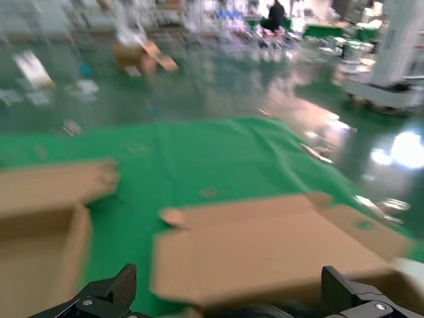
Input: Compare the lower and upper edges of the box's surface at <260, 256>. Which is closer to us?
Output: Lower
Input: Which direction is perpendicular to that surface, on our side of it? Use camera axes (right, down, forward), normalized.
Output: [-0.07, -0.96, -0.29]
